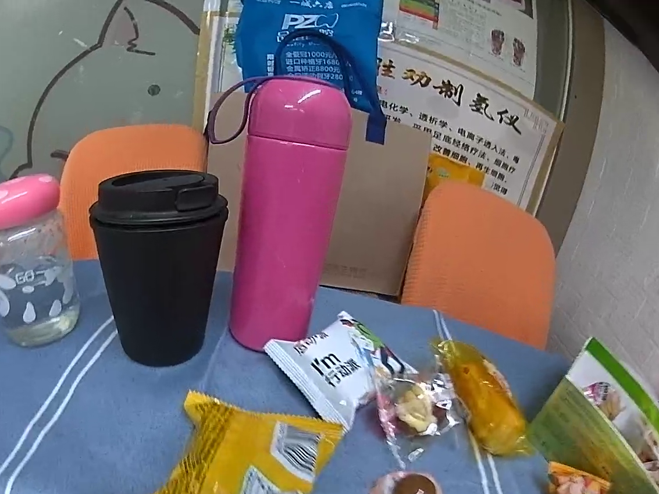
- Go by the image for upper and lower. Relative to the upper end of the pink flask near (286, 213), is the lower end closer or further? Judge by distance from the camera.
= further
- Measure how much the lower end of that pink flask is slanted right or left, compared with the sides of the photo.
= 8° left
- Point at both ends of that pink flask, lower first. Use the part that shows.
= (265, 351) and (304, 79)
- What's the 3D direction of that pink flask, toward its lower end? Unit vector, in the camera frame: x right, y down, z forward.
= (-0.21, 0.93, 0.31)
